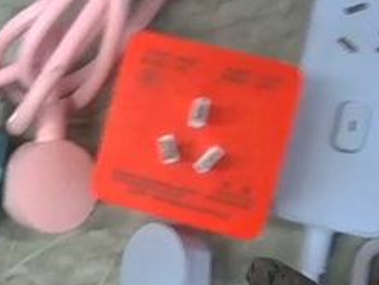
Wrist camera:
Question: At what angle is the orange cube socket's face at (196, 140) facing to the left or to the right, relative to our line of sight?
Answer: 0 degrees

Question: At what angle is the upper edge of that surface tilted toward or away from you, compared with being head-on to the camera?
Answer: 0 degrees

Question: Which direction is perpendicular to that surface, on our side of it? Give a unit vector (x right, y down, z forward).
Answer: x=-0.01, y=0.01, z=-1.00

